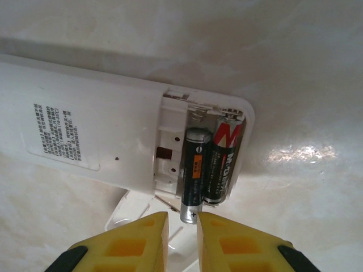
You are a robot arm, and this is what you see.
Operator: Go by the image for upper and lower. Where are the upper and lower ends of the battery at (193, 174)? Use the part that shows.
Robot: (197, 127) and (190, 224)
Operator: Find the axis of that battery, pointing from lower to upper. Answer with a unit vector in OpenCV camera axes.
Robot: (0.04, -0.91, -0.41)
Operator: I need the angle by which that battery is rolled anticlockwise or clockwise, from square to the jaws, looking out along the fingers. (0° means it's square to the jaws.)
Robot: 2° clockwise
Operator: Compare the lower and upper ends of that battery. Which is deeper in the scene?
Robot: lower
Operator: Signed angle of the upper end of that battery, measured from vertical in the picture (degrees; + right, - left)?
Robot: 4
